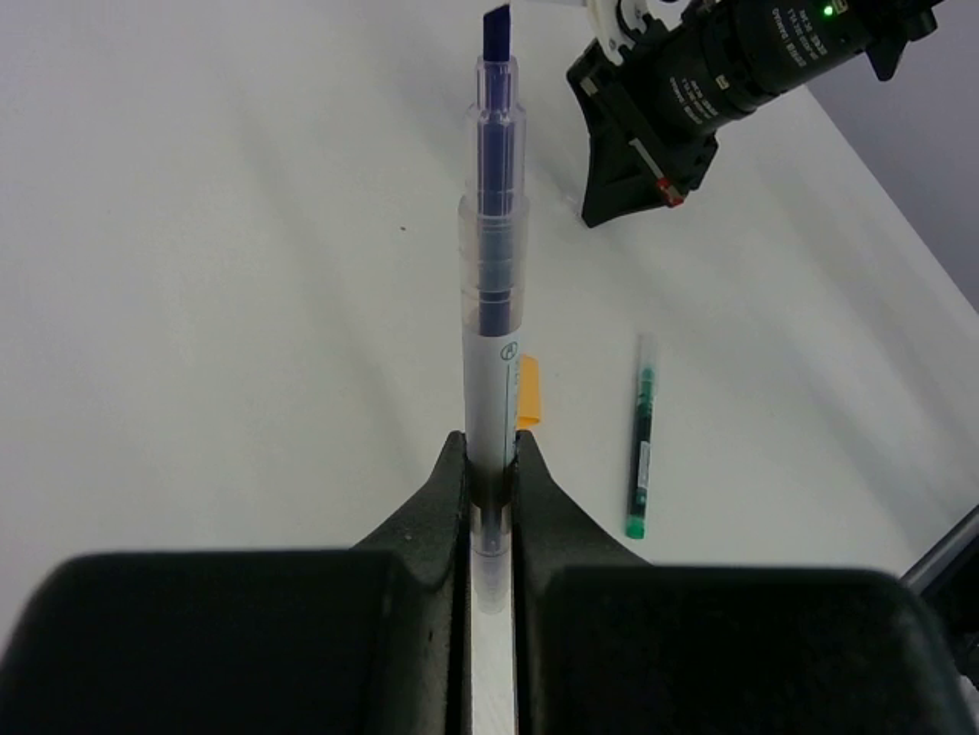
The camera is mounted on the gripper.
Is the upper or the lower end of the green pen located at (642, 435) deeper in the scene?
upper
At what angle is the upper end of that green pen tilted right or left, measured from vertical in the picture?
4° right
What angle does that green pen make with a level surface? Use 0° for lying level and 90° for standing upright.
2°
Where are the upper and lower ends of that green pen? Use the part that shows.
(649, 334) and (635, 538)
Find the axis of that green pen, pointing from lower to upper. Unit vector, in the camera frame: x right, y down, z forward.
x=0.20, y=-0.82, z=0.54
